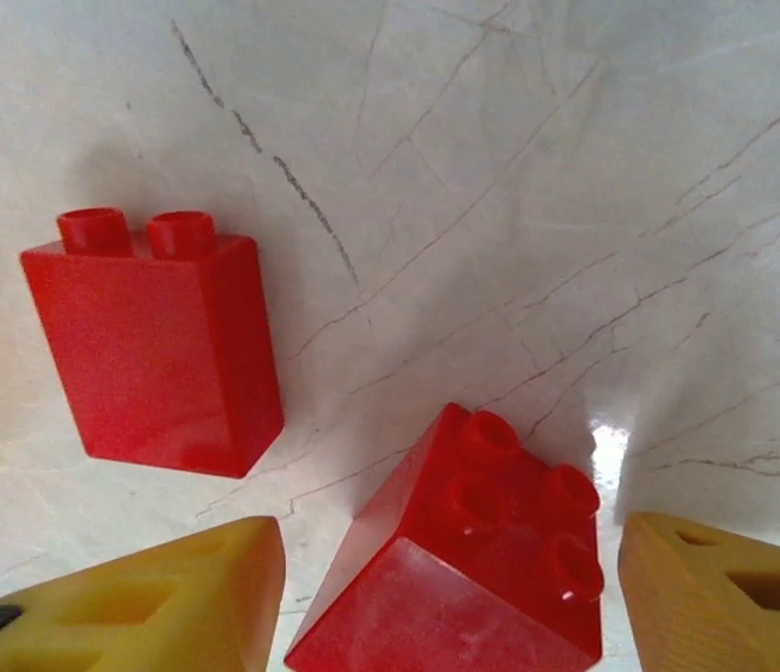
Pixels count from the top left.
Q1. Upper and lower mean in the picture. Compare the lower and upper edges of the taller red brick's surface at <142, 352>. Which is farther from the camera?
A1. Lower

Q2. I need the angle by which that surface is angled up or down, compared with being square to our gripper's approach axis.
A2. 2 degrees up

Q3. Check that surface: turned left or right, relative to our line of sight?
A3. Left

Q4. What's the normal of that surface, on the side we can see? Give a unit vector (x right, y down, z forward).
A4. (-0.28, 0.41, -0.87)

